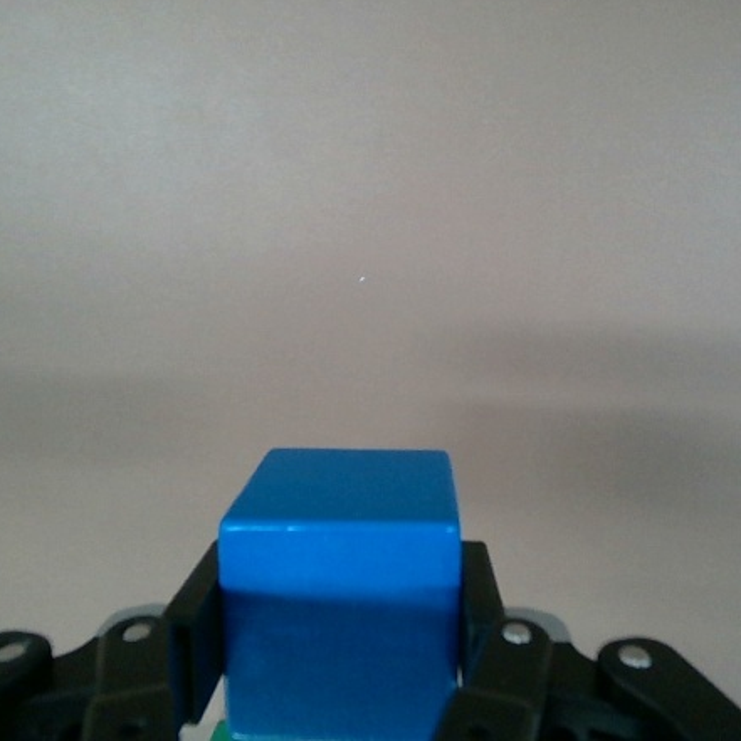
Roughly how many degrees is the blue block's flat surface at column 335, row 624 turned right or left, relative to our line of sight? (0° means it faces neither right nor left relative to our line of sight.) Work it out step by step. Normal (right, down, forward): [-0.05, 0.10, -0.99]
Result: left by 6 degrees
